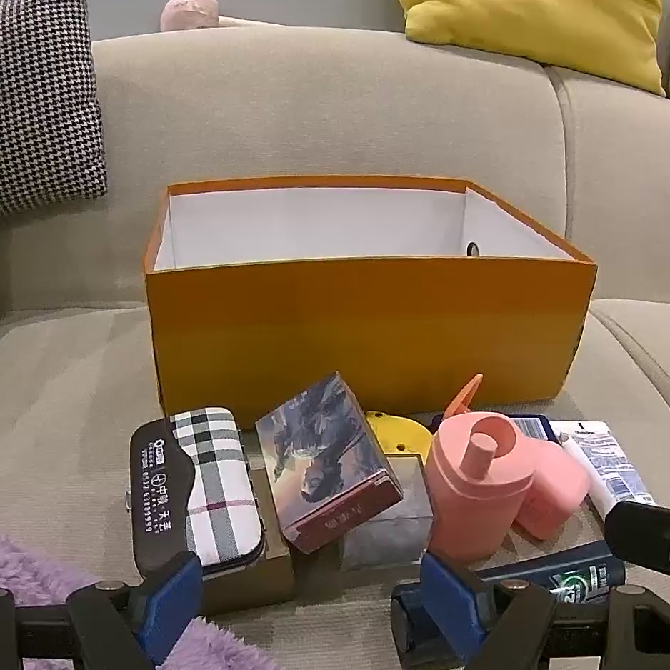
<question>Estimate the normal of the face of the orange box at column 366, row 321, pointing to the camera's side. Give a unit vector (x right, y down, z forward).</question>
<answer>[0.21, 0.53, -0.82]</answer>
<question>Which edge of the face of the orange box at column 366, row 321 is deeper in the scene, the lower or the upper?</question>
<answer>lower</answer>
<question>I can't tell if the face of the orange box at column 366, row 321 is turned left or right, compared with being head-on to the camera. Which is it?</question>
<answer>right</answer>
